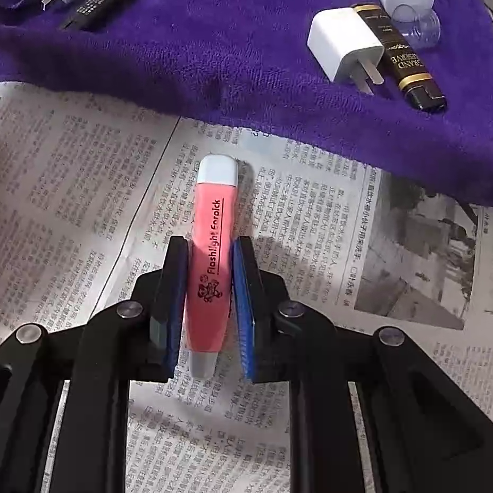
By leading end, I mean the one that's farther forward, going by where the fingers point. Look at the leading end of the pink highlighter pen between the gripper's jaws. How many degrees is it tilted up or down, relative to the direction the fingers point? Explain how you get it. Ends: upper x=219, y=154; lower x=203, y=378
Axis, lower to upper (right, down, forward): x=0.04, y=-0.98, z=0.18
Fingers: x=-0.10, y=-0.49, z=0.87
Result: Up by 51°.
